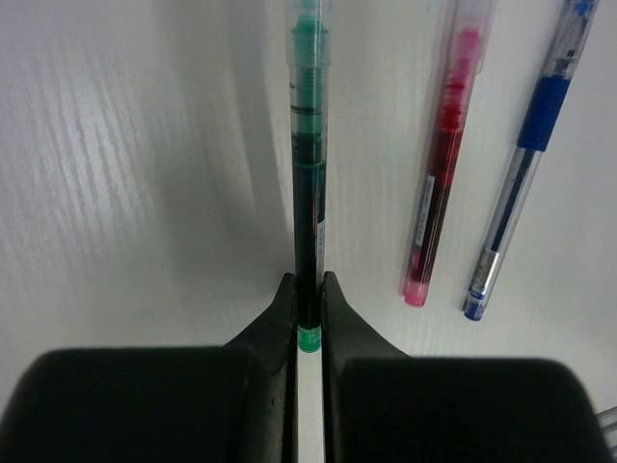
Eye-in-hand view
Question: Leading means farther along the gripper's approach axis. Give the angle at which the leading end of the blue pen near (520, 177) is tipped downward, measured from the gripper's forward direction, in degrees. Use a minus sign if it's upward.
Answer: -58

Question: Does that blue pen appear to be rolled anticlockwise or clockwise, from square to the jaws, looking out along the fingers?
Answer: clockwise

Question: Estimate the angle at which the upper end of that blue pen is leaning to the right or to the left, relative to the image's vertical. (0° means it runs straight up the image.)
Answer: 20 degrees to the right

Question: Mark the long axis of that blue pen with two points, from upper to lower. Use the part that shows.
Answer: (583, 0) and (470, 319)

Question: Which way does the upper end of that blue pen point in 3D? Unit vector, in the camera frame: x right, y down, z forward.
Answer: (0.17, -0.93, -0.31)

